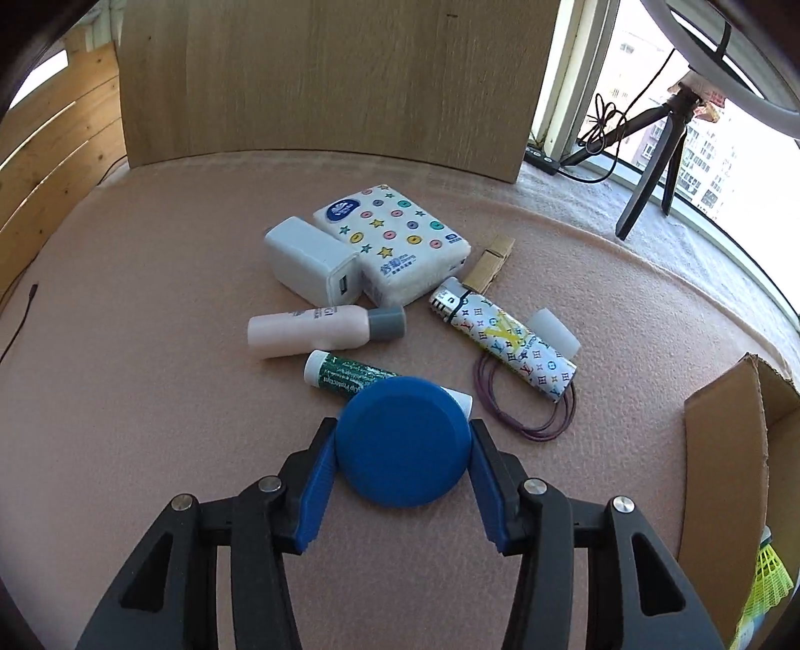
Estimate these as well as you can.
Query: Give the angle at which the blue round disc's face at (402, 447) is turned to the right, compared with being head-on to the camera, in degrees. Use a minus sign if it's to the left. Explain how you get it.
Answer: Normal (right, down, forward): x=-0.06, y=-0.11, z=-0.99
Result: -3
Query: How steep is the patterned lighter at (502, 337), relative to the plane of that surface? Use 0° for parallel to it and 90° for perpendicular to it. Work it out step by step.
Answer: Ends: right (567, 388); left (436, 288)
Axis, left to right (right, down, forward): x=0.74, y=0.58, z=-0.36
Other normal: x=-0.06, y=-0.11, z=-0.99
Result: 14°
